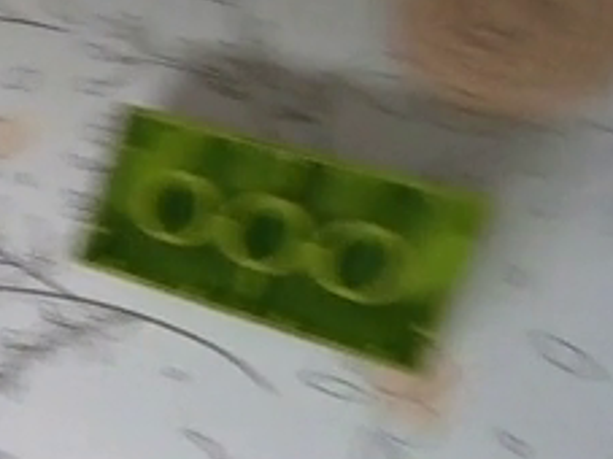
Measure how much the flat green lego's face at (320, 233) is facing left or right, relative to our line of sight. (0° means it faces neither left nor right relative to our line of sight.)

8 degrees left

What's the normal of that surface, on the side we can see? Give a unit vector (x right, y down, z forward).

(-0.14, -0.03, -0.99)

